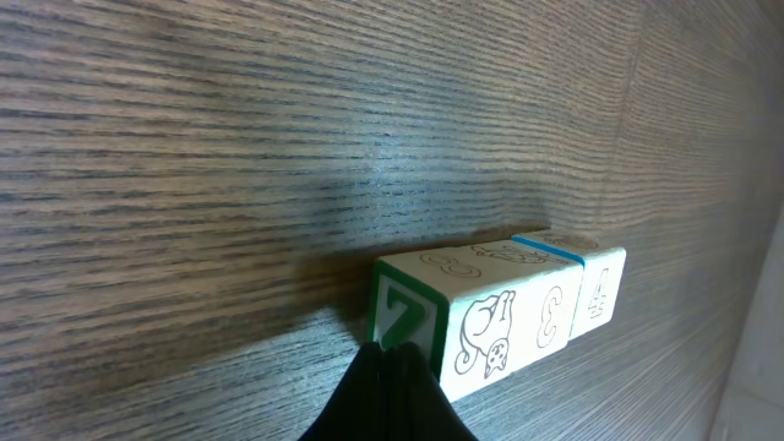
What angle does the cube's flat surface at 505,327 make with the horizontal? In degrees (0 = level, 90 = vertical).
2 degrees.
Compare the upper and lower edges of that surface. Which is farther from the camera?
Lower.
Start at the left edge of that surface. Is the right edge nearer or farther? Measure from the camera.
Farther.
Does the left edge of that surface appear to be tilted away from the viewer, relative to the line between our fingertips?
Nope.
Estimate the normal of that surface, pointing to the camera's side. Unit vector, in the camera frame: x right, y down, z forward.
x=0.60, y=0.18, z=-0.78
